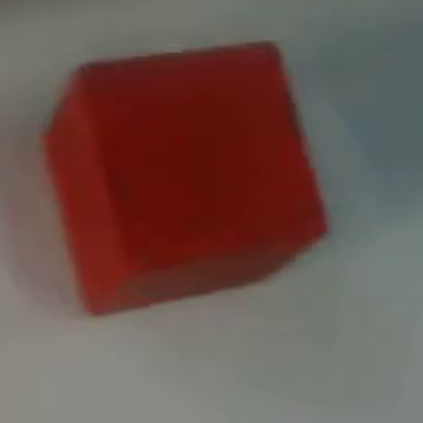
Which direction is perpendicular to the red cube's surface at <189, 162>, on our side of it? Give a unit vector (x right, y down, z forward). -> x=0.26, y=-0.29, z=-0.92
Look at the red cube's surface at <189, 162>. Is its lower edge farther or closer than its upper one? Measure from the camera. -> Closer.
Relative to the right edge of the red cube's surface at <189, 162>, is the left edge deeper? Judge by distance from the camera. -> No.
